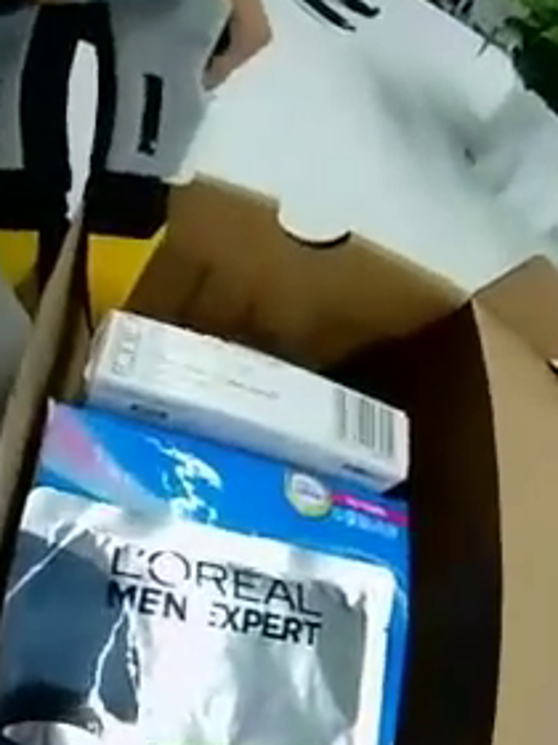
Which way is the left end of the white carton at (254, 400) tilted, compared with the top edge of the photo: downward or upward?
up
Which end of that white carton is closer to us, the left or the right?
left
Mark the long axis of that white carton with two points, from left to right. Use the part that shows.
(91, 354) and (412, 459)
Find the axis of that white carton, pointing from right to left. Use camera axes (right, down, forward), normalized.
x=-0.88, y=-0.31, z=-0.37
